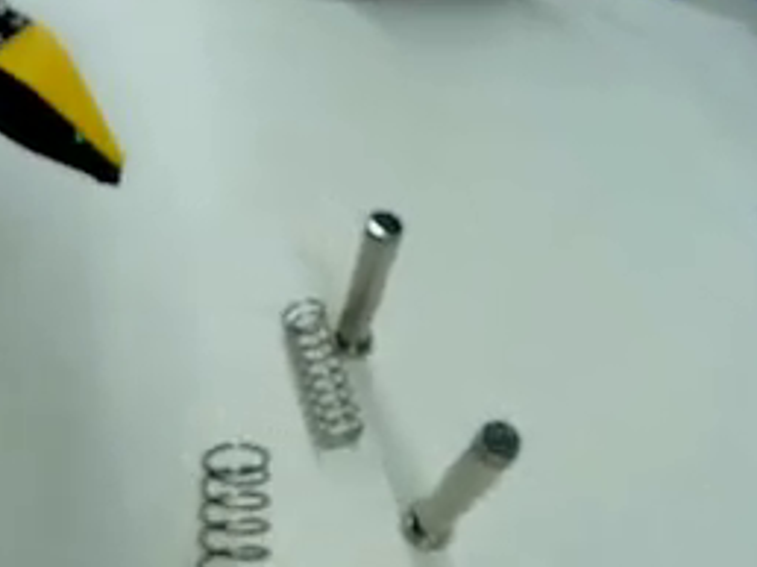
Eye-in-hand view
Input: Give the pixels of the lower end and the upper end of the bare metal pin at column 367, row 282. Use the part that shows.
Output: column 345, row 353 and column 388, row 212
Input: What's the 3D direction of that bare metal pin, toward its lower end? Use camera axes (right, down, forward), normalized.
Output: x=-0.22, y=0.66, z=0.72
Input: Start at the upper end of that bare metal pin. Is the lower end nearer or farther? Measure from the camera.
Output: farther
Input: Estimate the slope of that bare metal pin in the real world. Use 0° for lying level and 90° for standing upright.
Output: 89 degrees
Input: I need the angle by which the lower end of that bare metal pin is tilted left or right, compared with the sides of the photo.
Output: left by 17 degrees
